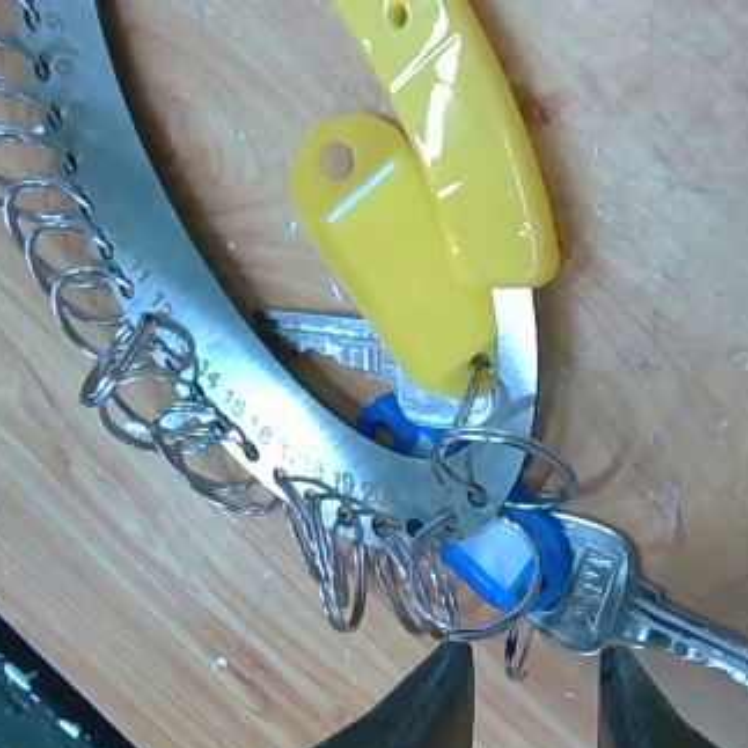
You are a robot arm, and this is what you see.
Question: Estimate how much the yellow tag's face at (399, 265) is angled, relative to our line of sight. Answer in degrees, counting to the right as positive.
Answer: -32

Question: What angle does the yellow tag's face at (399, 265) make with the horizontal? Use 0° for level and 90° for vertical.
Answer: 9 deg

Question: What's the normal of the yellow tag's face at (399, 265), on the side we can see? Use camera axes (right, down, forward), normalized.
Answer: x=-0.55, y=0.14, z=-0.83

